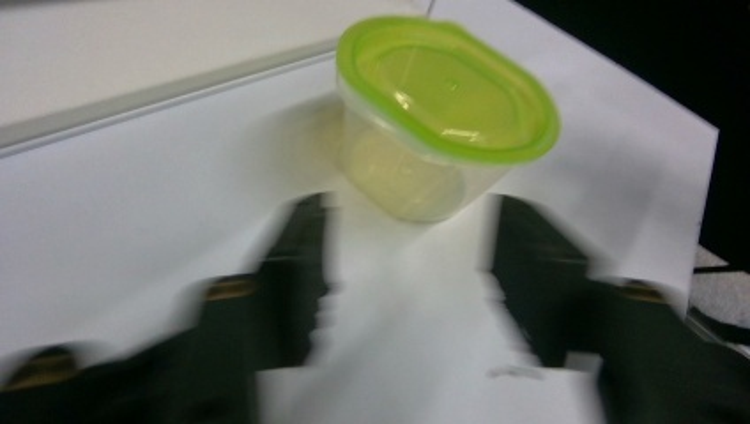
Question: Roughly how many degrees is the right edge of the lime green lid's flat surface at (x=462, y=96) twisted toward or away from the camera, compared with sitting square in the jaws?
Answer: Away by 16 deg

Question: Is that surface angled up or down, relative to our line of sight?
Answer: Up

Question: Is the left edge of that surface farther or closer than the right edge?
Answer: Closer

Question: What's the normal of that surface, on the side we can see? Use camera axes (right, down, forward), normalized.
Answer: x=0.28, y=-0.60, z=-0.75

